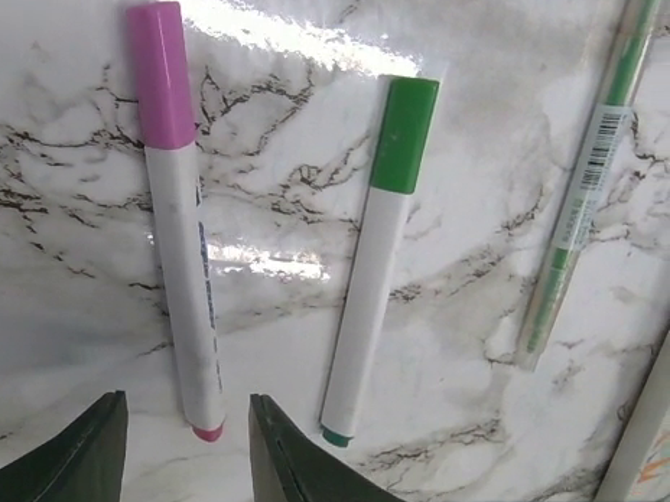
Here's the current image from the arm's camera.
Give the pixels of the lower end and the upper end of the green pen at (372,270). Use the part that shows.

(332,445) and (416,78)

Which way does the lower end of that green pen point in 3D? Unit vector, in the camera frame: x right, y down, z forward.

x=-0.16, y=0.93, z=0.33

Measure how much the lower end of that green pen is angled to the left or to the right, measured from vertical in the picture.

13 degrees left

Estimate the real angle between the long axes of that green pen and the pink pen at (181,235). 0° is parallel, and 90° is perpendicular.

12 degrees

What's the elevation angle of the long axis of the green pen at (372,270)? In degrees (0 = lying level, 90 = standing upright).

2 degrees

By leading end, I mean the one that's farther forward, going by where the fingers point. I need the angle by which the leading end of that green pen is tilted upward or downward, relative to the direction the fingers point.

69 degrees up

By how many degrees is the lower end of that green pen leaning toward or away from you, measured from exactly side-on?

22 degrees away

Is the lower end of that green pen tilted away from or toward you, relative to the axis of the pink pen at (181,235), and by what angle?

10 degrees toward

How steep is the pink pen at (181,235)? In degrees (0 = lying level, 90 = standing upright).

5 degrees

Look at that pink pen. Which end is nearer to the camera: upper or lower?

upper

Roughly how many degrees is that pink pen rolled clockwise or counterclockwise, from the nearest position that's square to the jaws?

5 degrees CCW

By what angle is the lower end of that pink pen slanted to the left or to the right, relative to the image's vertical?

8 degrees right

